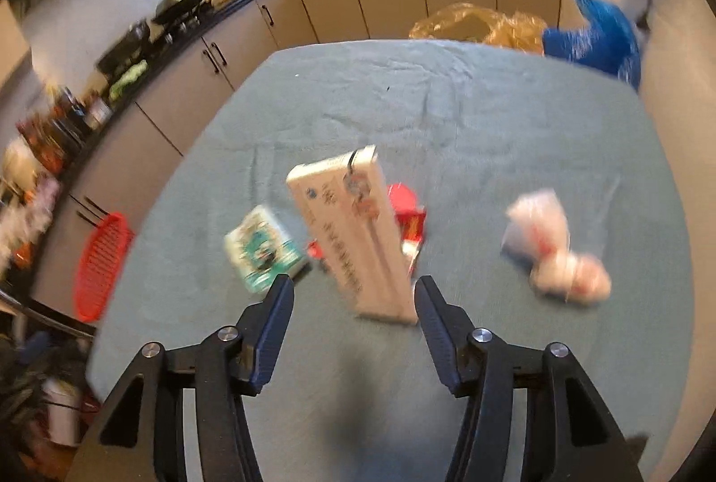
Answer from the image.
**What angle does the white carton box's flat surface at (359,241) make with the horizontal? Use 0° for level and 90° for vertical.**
62°.

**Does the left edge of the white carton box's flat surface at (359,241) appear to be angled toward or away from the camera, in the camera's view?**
Away.

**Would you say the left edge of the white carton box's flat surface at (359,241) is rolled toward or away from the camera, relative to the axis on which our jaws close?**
Away.

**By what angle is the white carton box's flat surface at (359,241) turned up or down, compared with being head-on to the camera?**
Down by 40°.

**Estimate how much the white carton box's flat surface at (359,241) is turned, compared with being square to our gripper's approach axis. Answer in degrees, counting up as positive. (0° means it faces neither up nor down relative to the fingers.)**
-18

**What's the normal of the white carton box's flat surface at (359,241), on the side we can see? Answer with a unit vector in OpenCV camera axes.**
[-0.30, 0.61, -0.74]

